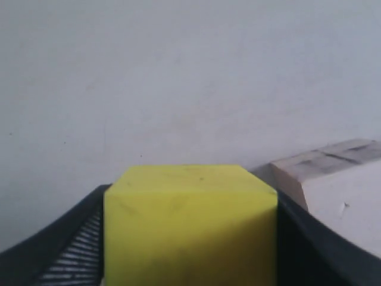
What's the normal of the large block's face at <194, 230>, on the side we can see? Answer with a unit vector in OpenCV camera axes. x=0.06, y=0.02, z=-1.00
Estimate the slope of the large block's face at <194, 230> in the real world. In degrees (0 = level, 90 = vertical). 7°
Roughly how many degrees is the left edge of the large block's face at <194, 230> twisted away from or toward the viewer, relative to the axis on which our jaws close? toward the viewer by 3°
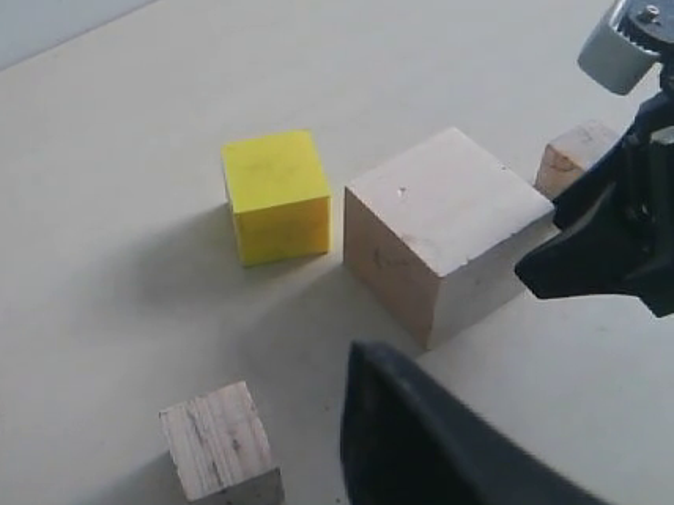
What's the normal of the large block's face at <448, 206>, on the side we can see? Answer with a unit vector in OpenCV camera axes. x=0.02, y=-0.58, z=-0.81
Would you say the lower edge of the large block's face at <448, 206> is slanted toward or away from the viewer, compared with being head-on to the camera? toward the viewer
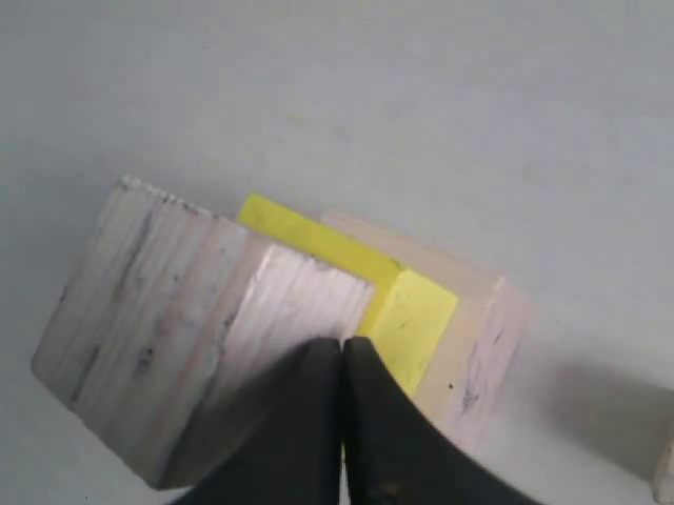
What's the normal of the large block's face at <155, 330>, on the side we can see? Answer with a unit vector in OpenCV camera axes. x=-0.47, y=-0.19, z=-0.86
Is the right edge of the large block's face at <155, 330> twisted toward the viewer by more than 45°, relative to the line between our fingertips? no
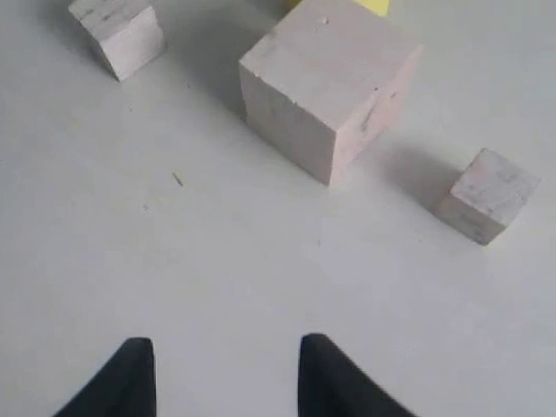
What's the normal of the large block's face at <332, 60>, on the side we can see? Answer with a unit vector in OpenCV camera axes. x=-0.04, y=-0.38, z=-0.93
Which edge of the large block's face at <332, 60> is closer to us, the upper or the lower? the lower edge
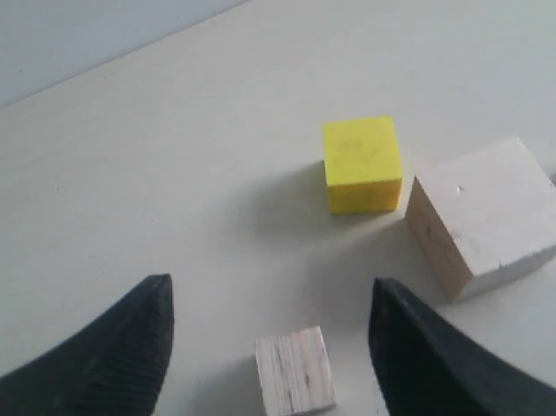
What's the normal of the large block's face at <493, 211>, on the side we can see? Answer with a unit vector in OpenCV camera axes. x=-0.15, y=-0.41, z=-0.90
